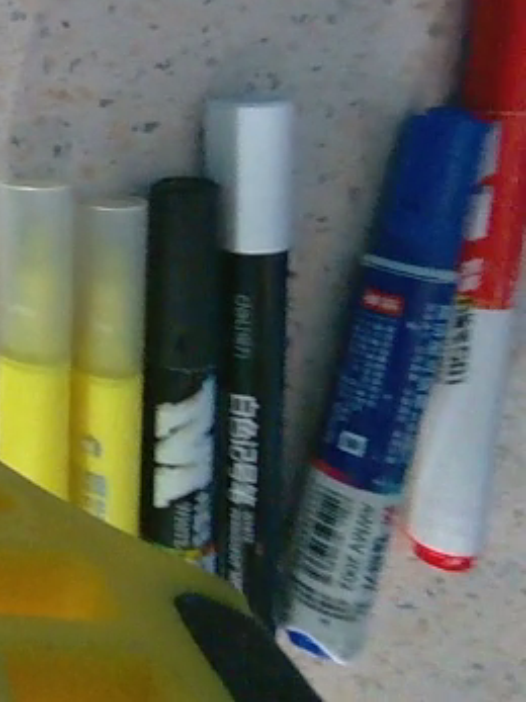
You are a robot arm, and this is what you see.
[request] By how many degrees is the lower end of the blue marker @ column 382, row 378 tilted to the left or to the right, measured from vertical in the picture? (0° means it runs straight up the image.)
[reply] 14° to the left
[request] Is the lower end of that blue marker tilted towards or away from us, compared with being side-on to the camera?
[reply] away from us
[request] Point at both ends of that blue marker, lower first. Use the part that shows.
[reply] column 313, row 653 and column 447, row 108
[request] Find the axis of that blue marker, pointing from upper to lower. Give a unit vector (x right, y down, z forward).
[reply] [-0.23, 0.95, 0.20]
